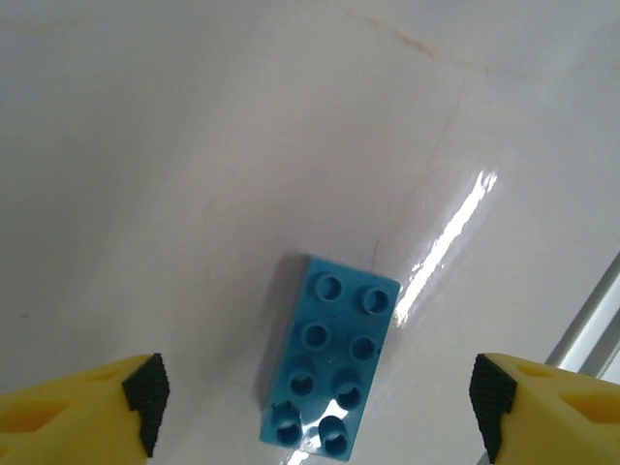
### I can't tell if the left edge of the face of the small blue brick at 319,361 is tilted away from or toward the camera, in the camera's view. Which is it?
toward

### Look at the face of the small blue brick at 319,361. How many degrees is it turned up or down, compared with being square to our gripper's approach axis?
26 degrees up

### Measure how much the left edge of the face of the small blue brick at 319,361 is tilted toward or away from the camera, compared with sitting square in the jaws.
8 degrees toward

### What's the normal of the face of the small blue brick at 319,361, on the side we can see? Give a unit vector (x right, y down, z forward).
[0.11, 0.00, -0.99]

